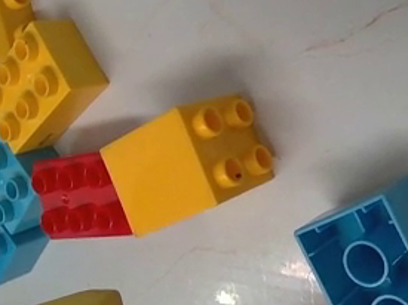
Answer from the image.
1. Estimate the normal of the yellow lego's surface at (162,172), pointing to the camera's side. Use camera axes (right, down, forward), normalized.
x=-0.62, y=0.20, z=-0.76
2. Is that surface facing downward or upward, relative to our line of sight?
Down
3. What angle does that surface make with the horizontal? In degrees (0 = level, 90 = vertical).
0°
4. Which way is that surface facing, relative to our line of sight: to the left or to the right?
Left
